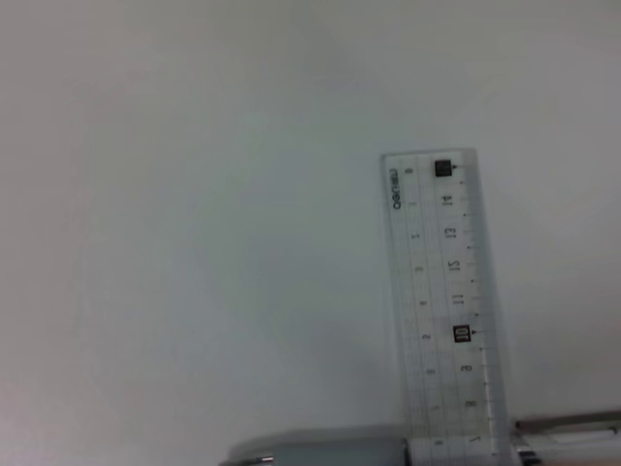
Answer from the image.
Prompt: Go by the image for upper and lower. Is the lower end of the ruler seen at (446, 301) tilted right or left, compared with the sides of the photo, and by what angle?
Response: Right by 5°

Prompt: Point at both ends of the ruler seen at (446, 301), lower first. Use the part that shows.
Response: (462, 465) and (432, 149)

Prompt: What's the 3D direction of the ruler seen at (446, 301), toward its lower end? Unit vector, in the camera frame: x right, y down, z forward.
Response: (0.08, 0.99, -0.07)

